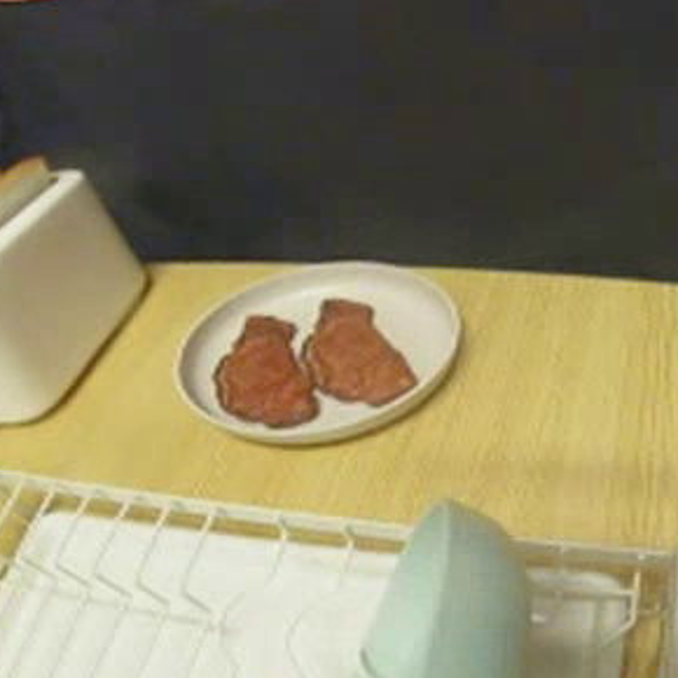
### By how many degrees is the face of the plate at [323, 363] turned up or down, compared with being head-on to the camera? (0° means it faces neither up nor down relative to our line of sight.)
44 degrees up

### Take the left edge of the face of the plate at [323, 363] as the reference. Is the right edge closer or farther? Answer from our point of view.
closer

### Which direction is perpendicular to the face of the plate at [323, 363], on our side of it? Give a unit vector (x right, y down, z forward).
(-0.23, -0.70, -0.68)

